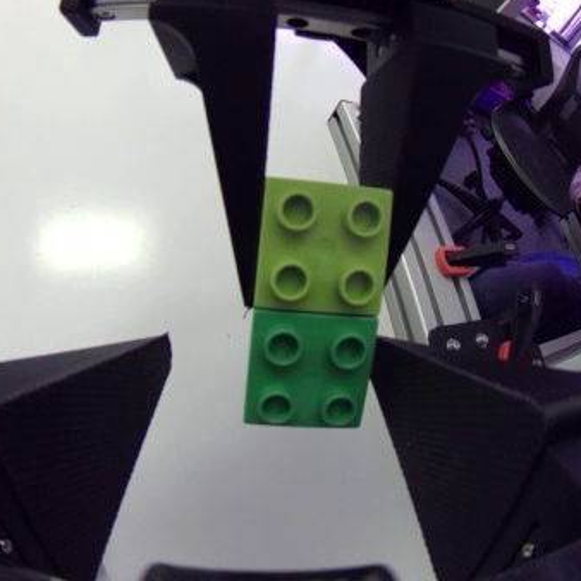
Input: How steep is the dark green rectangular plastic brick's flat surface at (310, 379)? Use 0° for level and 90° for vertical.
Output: 36°
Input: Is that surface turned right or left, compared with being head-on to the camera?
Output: right
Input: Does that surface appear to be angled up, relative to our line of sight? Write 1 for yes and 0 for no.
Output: 0
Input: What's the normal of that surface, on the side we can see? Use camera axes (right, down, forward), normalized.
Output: [0.11, 0.13, -0.99]
